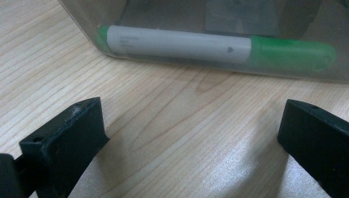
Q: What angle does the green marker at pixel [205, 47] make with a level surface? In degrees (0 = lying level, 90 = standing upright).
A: 2°
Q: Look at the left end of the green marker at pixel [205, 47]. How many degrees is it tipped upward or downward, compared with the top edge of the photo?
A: up by 5°
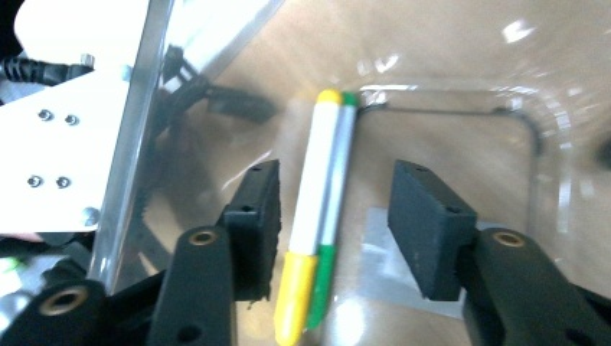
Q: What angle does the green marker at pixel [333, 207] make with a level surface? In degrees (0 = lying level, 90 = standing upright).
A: 2°
